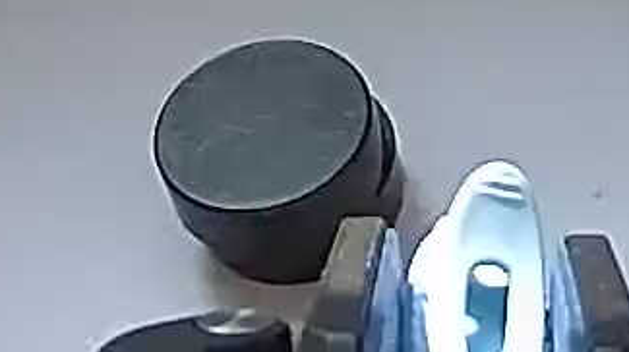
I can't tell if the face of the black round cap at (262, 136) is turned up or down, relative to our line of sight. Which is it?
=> up
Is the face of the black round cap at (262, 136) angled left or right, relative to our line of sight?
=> left
